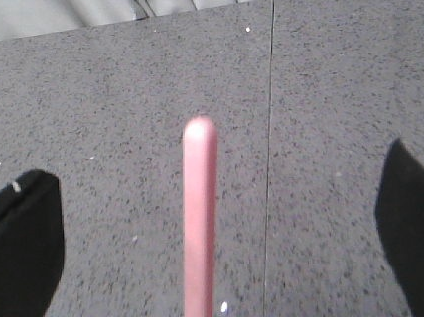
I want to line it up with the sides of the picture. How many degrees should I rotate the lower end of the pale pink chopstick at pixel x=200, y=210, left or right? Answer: turn it 1° right
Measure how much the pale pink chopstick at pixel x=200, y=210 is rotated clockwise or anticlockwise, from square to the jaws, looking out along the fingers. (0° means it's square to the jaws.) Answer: 3° clockwise
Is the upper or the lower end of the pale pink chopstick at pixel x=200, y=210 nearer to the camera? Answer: upper
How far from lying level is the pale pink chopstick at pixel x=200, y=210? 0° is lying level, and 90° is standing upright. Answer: 59°
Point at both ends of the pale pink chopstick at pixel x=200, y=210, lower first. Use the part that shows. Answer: x=197, y=316 and x=202, y=117
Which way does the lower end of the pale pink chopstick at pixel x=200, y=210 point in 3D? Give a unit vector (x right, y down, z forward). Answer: x=-0.03, y=0.90, z=0.43
